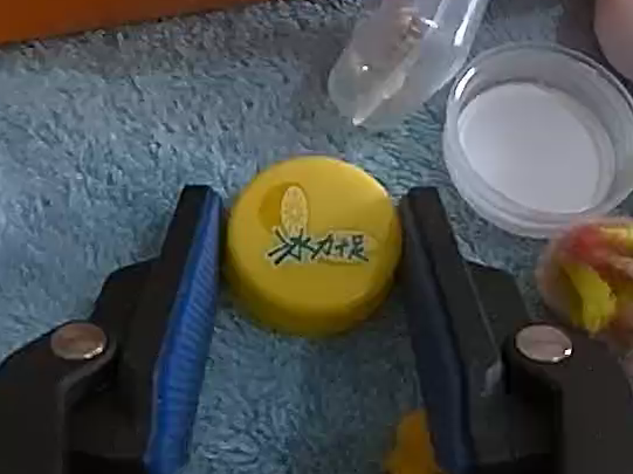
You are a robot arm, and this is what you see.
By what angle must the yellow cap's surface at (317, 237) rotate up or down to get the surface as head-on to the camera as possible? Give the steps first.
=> Normal (right, down, forward): [0.03, -0.30, -0.95]
Result: turn it down by 18 deg
